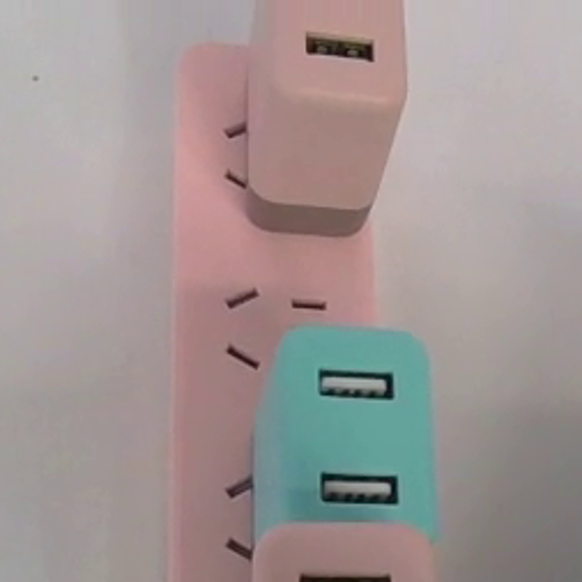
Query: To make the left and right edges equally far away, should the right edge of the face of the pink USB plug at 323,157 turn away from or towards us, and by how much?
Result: Turn it 3° away from us.
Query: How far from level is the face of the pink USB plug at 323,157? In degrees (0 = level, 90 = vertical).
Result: 79°.
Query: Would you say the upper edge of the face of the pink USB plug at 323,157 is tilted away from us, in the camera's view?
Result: No.
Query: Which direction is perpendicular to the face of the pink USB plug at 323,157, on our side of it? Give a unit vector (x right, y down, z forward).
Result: [-0.06, 0.76, -0.65]
